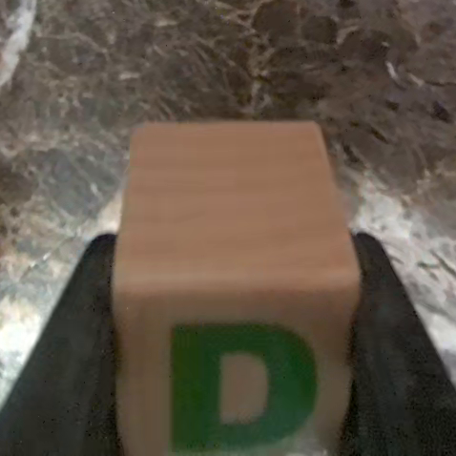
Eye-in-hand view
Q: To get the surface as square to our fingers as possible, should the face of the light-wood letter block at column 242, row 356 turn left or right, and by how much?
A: Turn it left by 5 degrees
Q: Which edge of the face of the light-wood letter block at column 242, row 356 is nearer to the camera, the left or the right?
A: The left edge
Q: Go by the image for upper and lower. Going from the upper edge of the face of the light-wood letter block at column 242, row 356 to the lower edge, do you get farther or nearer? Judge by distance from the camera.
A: Farther
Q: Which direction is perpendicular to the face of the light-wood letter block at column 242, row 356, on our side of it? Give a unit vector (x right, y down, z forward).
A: [0.08, 0.63, -0.77]
